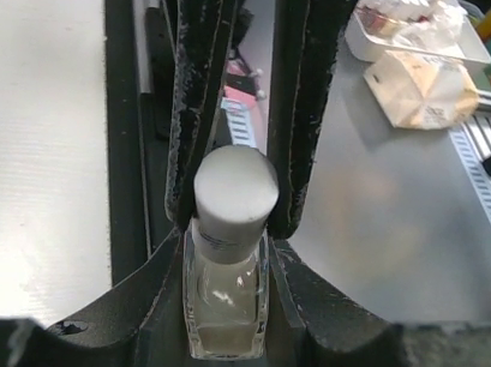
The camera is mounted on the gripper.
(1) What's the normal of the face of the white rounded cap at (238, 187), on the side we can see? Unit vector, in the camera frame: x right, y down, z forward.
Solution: x=0.09, y=-0.25, z=-0.96
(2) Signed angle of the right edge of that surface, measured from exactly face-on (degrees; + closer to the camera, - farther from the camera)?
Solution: -4
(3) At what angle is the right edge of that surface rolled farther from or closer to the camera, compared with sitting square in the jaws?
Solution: 4 deg farther
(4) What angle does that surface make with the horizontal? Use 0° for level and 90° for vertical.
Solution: 25 deg
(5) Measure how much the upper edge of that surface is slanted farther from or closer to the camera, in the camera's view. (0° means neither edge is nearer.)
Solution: 14 deg farther
